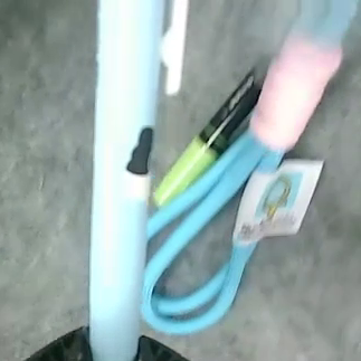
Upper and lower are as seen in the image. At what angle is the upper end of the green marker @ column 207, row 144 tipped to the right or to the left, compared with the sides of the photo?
40 degrees right
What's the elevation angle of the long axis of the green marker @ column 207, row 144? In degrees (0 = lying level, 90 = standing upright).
4 degrees
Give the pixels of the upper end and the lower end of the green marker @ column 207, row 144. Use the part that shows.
column 262, row 78 and column 156, row 205
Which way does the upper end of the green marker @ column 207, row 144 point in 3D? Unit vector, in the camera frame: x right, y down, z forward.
[0.64, -0.75, -0.15]
